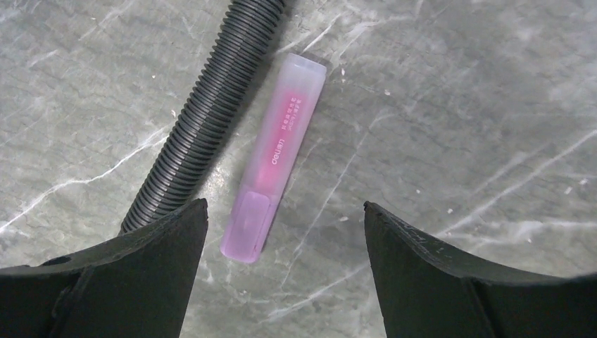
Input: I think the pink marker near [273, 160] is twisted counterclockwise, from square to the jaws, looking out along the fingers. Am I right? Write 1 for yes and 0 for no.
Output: 0
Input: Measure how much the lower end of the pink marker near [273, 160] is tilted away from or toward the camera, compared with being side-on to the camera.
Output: Away from the camera by 10°.
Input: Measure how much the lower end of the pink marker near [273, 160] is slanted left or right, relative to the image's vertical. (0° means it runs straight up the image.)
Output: Left by 21°.
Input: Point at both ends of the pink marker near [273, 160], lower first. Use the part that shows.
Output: [235, 259] and [310, 60]
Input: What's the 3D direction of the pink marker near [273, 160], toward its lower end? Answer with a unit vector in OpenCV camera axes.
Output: [-0.36, 0.92, 0.15]
